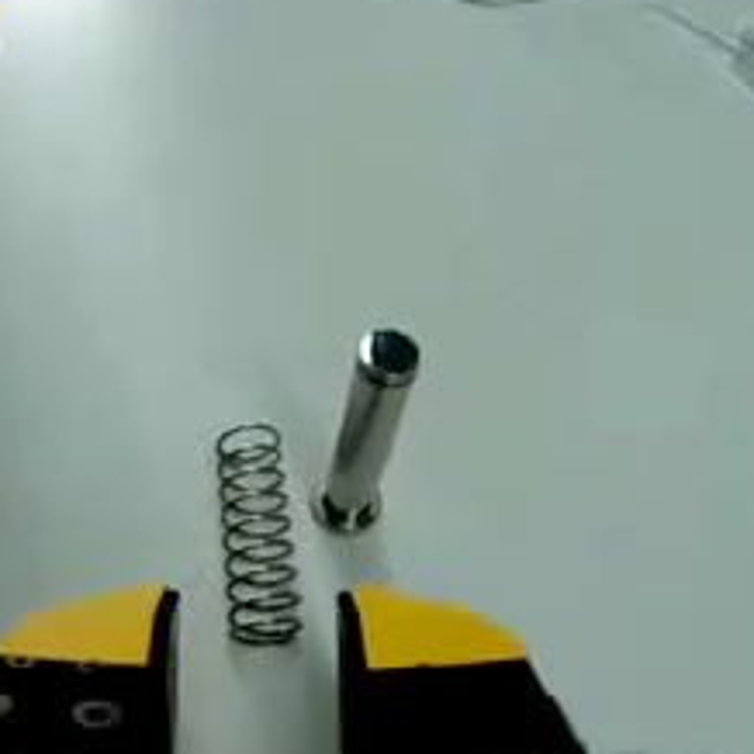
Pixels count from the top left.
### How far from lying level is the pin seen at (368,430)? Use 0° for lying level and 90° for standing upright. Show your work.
Ends: upper (396,329); lower (337,531)
Axis, lower to upper (right, down, forward): (0.16, -0.62, -0.77)
Up: (0.17, -0.62, -0.76)
Result: 90°

